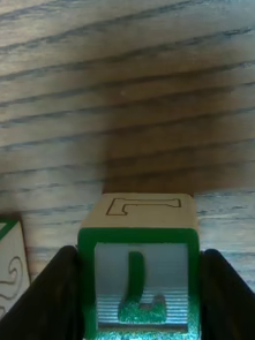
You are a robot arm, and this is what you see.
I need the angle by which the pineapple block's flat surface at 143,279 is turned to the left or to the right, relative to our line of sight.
Left by 2°
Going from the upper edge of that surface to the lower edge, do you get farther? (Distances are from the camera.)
Yes
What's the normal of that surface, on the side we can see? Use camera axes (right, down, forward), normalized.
(-0.07, 0.08, -0.99)
